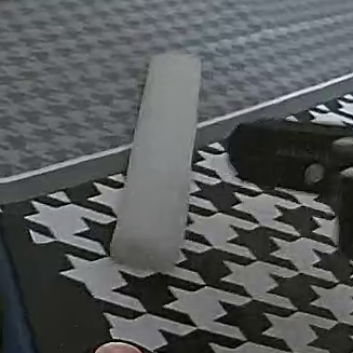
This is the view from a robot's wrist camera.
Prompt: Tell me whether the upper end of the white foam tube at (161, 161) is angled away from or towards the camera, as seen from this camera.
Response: Away.

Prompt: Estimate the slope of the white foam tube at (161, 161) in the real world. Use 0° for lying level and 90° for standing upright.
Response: 0°.

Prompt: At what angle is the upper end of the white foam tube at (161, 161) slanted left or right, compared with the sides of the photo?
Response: 9° right.

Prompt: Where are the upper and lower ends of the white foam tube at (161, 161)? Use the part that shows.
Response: (176, 52) and (142, 270)

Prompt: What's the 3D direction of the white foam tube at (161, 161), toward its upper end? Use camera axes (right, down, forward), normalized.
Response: x=0.08, y=-0.67, z=0.73

